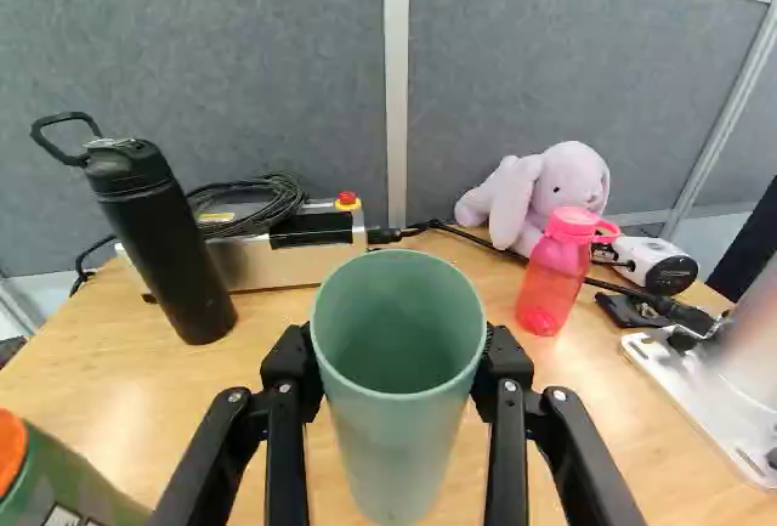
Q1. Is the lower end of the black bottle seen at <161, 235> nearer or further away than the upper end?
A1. Further away

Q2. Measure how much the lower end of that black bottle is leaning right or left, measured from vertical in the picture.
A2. 27° right

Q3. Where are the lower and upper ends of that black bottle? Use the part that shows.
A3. <215, 339> and <98, 107>

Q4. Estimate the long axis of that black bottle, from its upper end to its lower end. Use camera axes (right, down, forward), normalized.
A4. (0.08, 0.85, 0.51)

